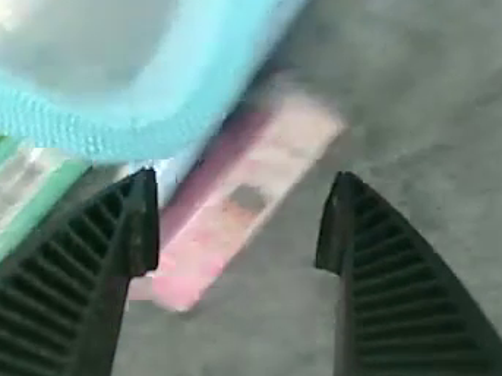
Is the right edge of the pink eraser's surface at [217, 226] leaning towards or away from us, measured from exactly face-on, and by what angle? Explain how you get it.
Normal (right, down, forward): (0.15, 0.46, -0.88)
Result: 7° away

